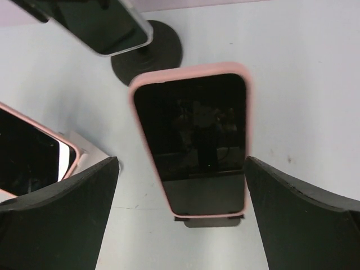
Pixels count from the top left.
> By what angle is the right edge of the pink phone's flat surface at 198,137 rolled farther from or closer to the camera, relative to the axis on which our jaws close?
closer by 2 degrees
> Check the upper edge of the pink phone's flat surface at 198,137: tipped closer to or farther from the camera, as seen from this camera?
closer
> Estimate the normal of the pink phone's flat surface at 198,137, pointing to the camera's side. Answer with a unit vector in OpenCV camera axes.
[-0.04, 0.66, -0.75]
